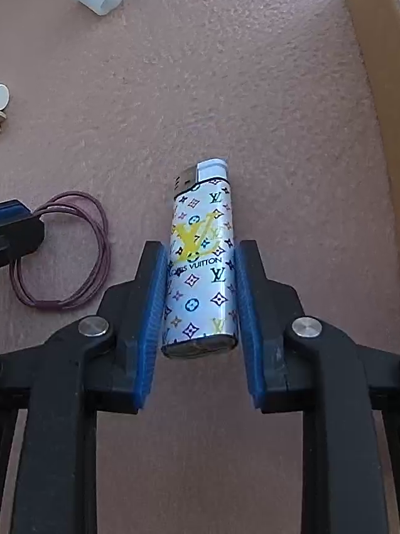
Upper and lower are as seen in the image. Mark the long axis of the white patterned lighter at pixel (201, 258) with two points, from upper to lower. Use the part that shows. (208, 158) and (194, 358)
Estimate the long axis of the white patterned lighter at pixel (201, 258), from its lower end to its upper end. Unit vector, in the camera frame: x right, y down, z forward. x=0.06, y=-0.86, z=0.50
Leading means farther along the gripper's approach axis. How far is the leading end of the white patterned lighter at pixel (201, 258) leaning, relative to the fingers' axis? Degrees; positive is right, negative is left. 4
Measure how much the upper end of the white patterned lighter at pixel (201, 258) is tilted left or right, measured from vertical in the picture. right by 4°
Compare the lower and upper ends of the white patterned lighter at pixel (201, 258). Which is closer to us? the lower end
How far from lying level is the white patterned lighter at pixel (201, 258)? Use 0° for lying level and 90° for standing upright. 25°
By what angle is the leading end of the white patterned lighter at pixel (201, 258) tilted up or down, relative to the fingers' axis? up by 28°
